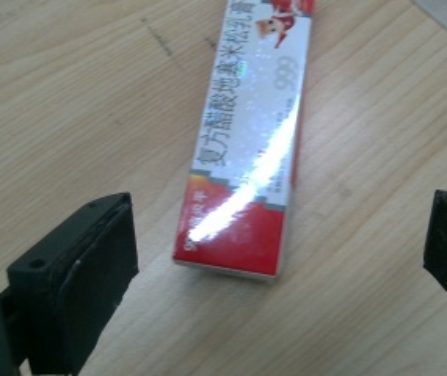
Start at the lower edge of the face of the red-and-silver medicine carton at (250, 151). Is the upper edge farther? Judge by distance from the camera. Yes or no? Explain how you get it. Normal (right, down, forward): (-0.10, -0.28, -0.95)
Result: yes
